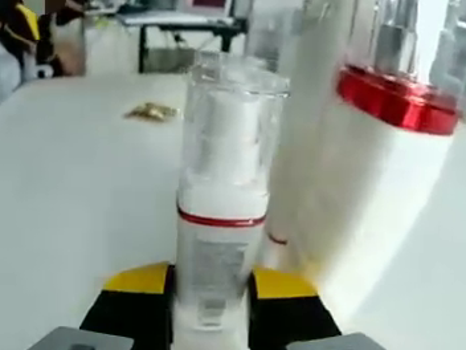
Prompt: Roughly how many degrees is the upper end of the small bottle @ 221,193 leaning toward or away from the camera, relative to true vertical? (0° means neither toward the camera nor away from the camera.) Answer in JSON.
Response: {"direction": "away", "degrees": 8}

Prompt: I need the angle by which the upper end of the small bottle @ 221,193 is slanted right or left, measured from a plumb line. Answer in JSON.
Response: {"direction": "left", "degrees": 1}

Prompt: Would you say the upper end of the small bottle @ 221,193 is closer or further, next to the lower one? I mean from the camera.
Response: Closer

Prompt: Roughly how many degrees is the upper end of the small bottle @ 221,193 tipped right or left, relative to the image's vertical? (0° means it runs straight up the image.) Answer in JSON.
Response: {"direction": "right", "degrees": 7}

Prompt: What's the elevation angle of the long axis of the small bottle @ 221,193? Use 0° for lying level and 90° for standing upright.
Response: 81 degrees

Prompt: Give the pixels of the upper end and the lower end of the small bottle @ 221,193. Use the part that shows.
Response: 236,55 and 203,329

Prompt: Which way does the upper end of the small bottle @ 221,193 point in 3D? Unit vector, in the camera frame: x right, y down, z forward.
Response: x=0.12, y=-0.92, z=-0.39

